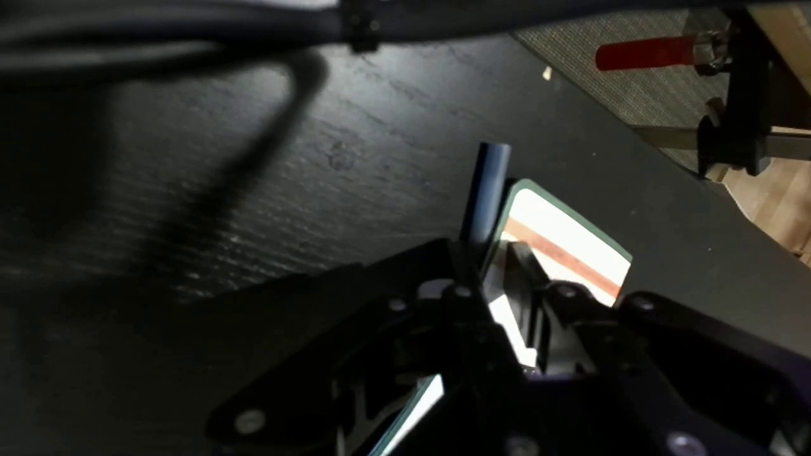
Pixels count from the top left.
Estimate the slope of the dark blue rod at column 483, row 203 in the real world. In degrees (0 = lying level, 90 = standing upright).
2 degrees
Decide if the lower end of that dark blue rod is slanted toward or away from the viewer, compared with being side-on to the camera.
Away
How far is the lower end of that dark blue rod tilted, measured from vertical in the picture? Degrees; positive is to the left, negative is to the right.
13
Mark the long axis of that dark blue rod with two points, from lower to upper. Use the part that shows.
column 470, row 263 and column 497, row 142
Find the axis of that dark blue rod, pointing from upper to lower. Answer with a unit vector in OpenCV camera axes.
(-0.17, 0.95, 0.27)
